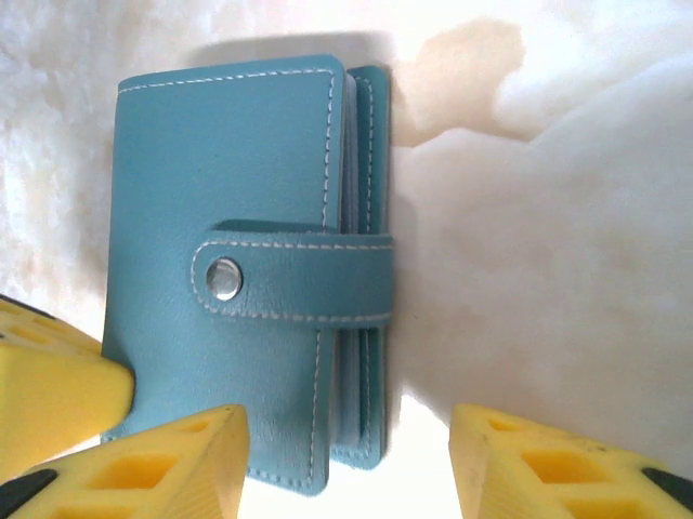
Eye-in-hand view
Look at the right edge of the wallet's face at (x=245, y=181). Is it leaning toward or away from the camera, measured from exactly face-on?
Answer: Toward the camera.
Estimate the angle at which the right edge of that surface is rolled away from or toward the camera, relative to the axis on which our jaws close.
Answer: 24 degrees toward the camera.
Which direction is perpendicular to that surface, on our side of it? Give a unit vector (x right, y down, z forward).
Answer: x=-0.40, y=0.00, z=-0.92
